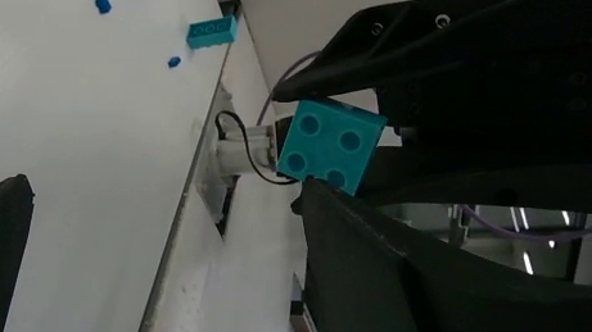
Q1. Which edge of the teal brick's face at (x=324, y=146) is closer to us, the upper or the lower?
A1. Upper

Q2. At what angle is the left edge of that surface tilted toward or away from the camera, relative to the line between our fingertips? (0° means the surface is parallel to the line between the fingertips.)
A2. 20° away

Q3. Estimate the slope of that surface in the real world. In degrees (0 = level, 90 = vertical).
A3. 87°

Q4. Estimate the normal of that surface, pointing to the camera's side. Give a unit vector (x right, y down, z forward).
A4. [-0.13, 0.19, -0.97]

